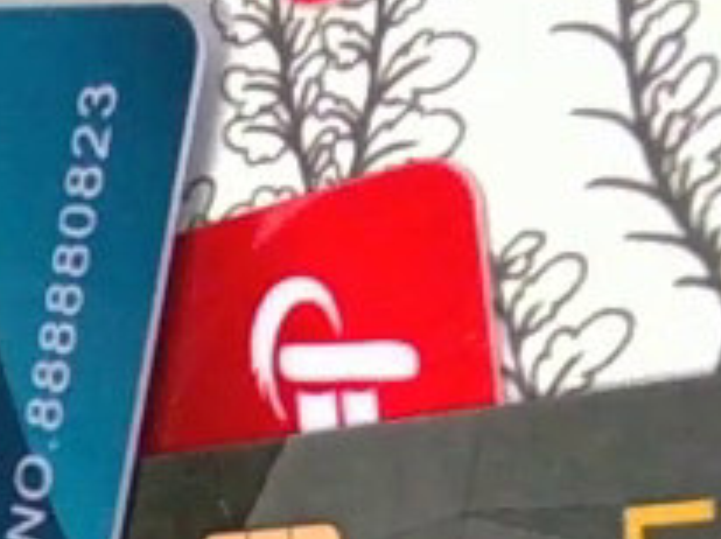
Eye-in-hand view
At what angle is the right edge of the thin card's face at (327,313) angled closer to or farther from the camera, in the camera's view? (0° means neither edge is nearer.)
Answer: Closer to the camera by 26 degrees
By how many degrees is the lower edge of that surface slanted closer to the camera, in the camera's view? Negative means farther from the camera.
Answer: 8
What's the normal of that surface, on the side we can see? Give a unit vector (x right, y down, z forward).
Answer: [-0.41, -0.15, -0.90]
